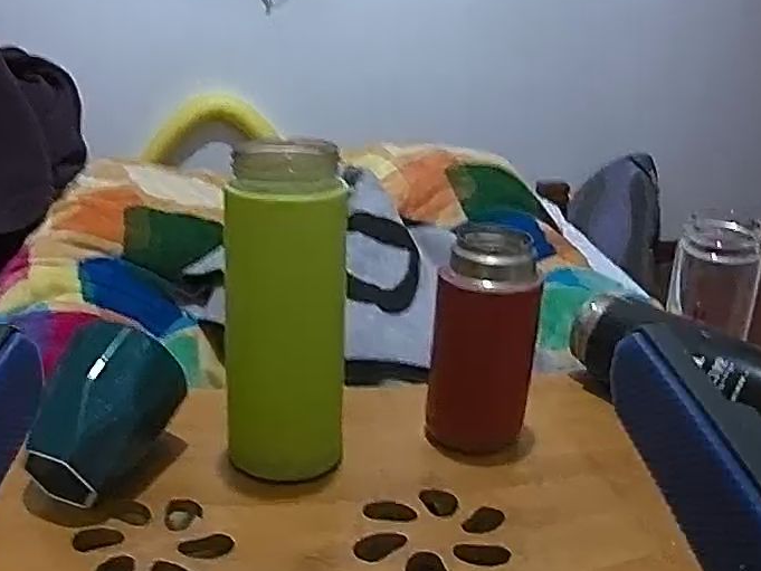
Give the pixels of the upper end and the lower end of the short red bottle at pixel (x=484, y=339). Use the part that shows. (x=499, y=223) and (x=467, y=453)
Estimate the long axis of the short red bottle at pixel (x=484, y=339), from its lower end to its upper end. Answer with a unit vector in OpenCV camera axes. [0.08, -0.95, -0.31]
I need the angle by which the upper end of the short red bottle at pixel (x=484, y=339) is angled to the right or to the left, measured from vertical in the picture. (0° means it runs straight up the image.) 8° right
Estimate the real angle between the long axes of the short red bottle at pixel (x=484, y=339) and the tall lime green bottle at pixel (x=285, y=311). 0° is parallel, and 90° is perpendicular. 3°
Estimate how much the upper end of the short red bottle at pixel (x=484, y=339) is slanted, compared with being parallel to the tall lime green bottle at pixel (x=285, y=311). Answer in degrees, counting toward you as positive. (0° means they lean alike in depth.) -2
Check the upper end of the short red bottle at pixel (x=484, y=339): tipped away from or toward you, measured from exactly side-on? toward
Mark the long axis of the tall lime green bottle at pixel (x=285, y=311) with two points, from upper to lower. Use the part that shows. (x=288, y=139) and (x=284, y=482)
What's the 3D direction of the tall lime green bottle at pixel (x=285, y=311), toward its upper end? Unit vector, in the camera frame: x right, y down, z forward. [0.05, -0.94, -0.34]
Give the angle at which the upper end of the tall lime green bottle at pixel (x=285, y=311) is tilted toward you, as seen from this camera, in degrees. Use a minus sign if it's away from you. 24
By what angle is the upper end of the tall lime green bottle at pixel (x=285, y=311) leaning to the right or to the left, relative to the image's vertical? 1° right
